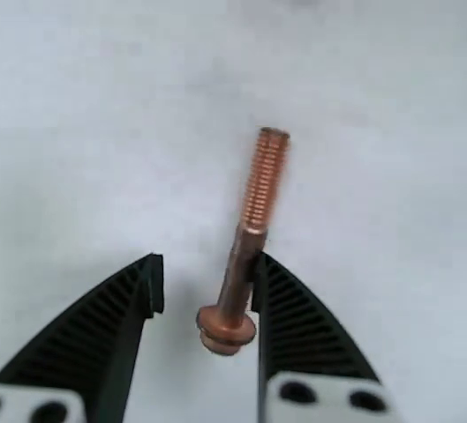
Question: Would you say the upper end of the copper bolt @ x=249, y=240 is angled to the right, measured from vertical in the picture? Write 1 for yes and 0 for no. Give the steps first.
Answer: Ends: upper x=278, y=129; lower x=220, y=354
Result: 1

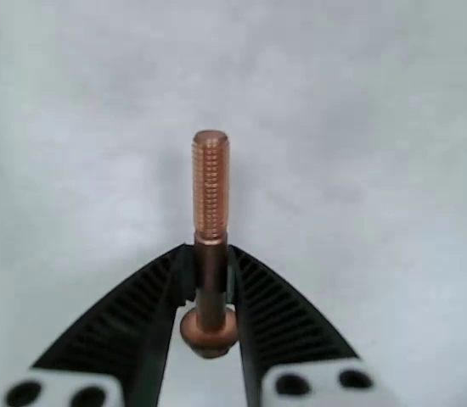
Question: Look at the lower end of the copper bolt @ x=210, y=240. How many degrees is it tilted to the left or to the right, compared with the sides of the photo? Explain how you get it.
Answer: Ends: lower x=209, y=357; upper x=211, y=130
Result: left by 1°

